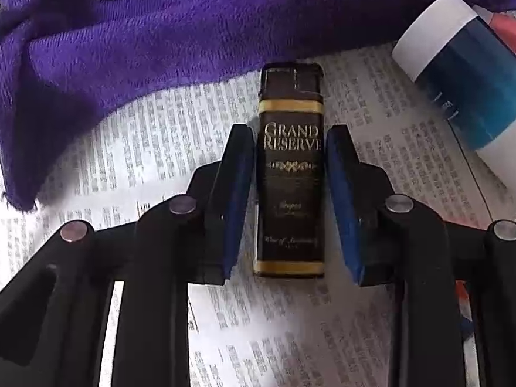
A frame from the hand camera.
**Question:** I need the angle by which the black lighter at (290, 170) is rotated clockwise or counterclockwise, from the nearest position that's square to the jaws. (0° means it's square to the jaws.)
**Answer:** Clockwise by 2°.

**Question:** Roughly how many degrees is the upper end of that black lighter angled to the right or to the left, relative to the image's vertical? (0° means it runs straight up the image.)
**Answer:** To the right by 1°.

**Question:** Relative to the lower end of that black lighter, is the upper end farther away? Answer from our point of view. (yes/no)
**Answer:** Yes.

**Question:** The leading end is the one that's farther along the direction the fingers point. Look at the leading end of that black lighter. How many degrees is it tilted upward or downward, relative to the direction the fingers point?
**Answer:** Upward by 46°.

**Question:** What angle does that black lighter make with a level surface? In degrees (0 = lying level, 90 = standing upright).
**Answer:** 2°.

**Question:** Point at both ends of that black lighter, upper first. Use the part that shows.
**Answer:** (293, 63) and (288, 277)

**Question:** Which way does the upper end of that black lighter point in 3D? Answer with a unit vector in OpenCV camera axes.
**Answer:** [0.05, -1.00, 0.09]

